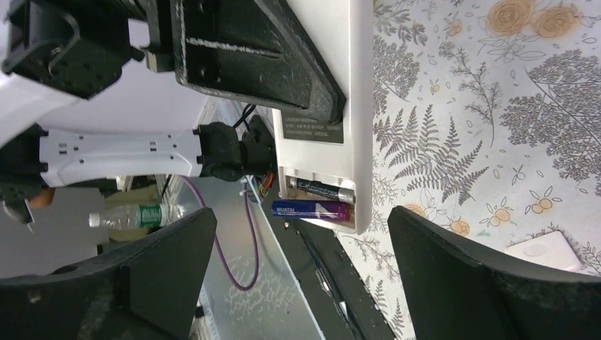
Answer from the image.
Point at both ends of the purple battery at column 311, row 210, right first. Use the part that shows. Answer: column 352, row 212 and column 271, row 208
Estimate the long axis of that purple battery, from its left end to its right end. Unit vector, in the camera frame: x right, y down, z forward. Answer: [0.96, 0.01, -0.29]
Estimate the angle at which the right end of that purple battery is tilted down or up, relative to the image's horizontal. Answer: 3 deg down
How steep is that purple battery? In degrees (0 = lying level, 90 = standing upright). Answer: 31 deg
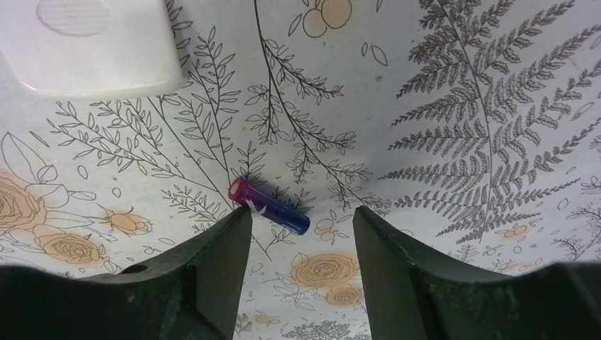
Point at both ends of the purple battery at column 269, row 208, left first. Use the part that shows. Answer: column 230, row 186 and column 307, row 229
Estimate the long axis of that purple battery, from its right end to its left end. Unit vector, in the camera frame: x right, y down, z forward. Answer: [-0.75, -0.50, -0.43]
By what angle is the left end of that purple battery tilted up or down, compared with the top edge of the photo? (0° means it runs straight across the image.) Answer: 29 deg up
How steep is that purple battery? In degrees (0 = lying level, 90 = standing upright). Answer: 4 deg
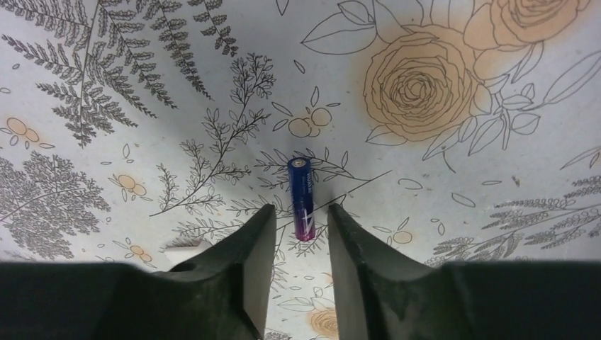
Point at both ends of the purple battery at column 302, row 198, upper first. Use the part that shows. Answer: column 299, row 157 and column 305, row 241
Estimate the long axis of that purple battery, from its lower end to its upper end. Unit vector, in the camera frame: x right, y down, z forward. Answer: [-0.06, -0.85, -0.52]
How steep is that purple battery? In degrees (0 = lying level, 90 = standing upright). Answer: 2 deg
